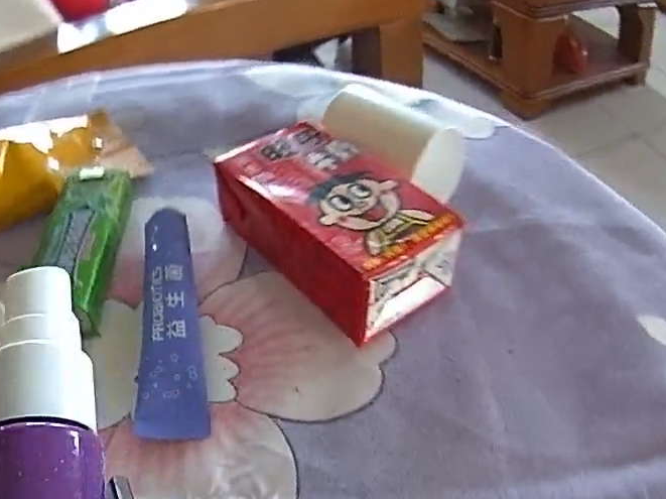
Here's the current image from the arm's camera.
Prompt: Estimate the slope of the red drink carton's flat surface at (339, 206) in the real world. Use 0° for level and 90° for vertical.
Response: 1°

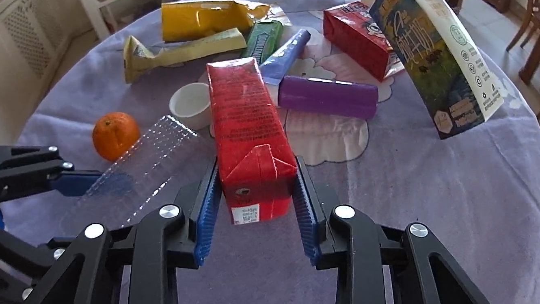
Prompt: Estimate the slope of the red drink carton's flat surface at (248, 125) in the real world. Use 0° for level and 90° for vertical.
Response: 6°

